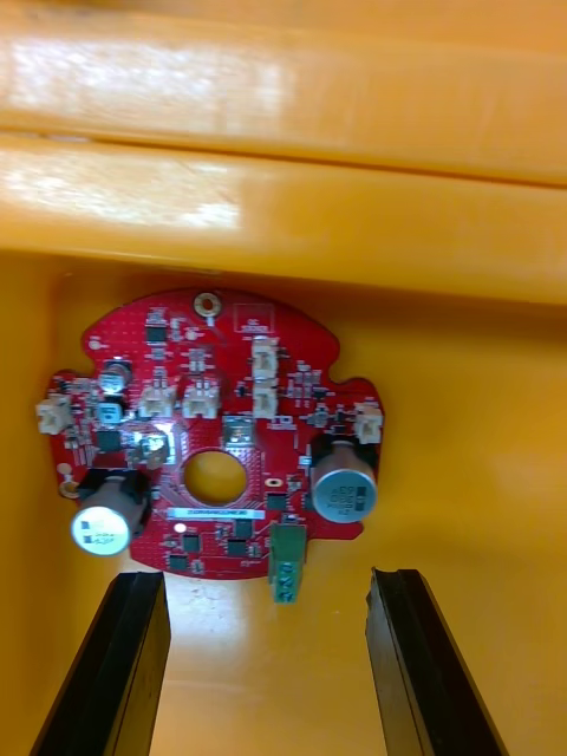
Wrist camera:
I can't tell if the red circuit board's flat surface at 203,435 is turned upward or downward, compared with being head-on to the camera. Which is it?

Down

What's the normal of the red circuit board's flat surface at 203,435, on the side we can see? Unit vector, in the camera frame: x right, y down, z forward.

x=0.01, y=0.37, z=-0.93

